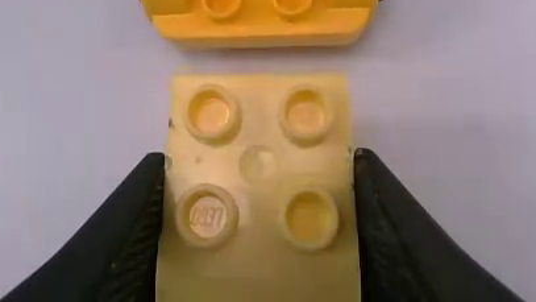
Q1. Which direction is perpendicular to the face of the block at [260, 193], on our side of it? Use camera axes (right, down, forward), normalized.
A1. (-0.05, -0.07, -1.00)

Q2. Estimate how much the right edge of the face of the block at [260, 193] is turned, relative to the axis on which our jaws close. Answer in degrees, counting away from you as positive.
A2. -3

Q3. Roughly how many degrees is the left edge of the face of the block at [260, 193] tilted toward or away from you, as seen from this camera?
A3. away by 4 degrees

